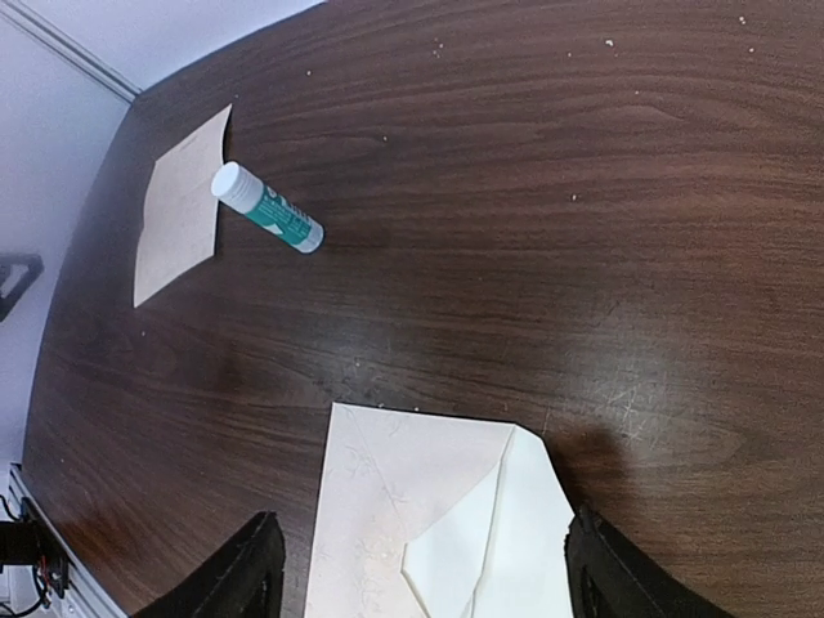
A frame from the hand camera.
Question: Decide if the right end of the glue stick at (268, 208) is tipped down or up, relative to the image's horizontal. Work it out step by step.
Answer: Ends: right (320, 244); left (216, 173)
Result: Down.

